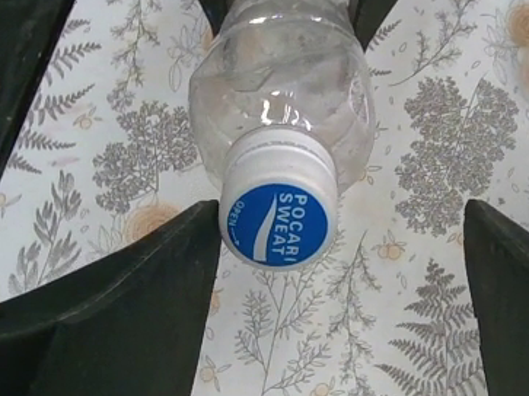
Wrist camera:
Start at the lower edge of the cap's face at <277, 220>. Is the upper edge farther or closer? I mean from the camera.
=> closer
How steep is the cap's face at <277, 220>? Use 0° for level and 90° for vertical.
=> 38°
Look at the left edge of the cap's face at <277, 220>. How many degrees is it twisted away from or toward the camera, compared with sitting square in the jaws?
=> 6° toward
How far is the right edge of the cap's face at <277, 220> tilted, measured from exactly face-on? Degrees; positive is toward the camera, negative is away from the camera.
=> 0
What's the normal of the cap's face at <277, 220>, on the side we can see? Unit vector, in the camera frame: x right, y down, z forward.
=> (-0.02, 0.54, -0.84)
